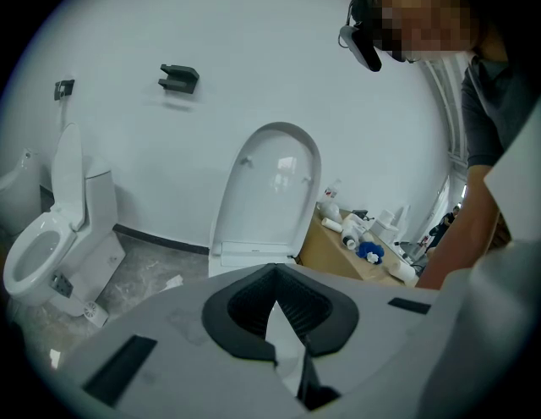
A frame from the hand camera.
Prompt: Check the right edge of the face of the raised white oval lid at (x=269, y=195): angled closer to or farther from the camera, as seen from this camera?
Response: Farther from the camera

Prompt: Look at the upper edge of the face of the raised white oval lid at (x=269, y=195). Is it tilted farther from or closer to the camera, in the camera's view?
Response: Closer to the camera

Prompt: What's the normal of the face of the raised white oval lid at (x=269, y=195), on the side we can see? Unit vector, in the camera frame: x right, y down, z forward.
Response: x=0.34, y=0.38, z=-0.86

